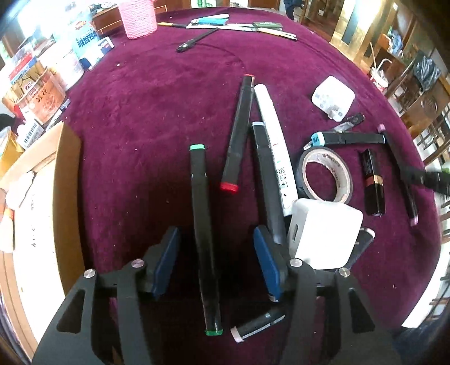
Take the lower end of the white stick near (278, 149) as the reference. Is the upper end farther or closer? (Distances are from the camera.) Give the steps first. Ends: upper (258, 84); lower (291, 215)
Axis, lower to upper (right, down, forward): (-0.06, -0.92, 0.38)
Result: Farther
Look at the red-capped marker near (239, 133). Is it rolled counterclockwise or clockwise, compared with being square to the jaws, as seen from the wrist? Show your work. Ends: upper (249, 74); lower (227, 192)
Axis, lower to upper (right, down, forward): (0.20, -0.91, 0.38)
Fingers: (-0.06, -0.25, 0.97)
Result: Clockwise
